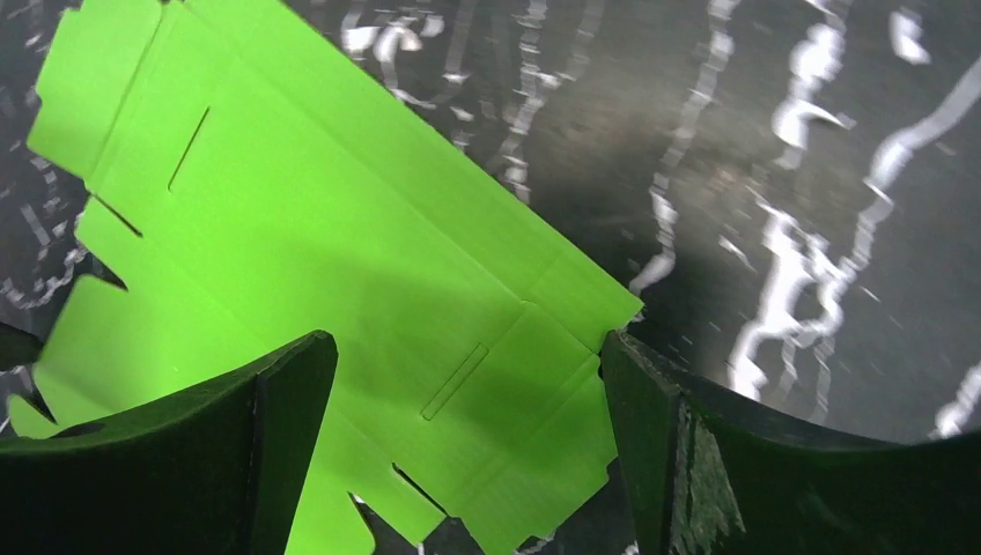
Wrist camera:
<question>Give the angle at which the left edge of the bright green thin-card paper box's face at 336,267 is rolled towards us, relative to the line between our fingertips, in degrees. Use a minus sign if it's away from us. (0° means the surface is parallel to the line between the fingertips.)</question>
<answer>-15</answer>
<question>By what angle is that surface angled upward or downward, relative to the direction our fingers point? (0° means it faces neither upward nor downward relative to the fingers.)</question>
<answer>39 degrees up</answer>
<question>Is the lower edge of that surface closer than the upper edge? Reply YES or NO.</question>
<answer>NO</answer>
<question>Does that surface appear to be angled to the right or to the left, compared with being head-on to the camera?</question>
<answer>left</answer>
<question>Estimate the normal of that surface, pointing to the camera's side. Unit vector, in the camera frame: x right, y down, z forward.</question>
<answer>(-0.24, 0.17, -0.95)</answer>
